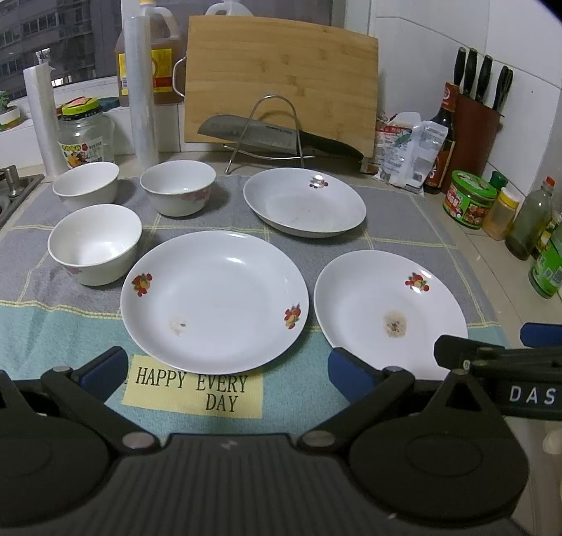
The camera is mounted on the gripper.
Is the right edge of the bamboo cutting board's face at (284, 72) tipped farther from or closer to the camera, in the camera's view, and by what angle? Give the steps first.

Normal (right, down, forward): x=0.14, y=0.42, z=-0.90
Result: 9° farther.

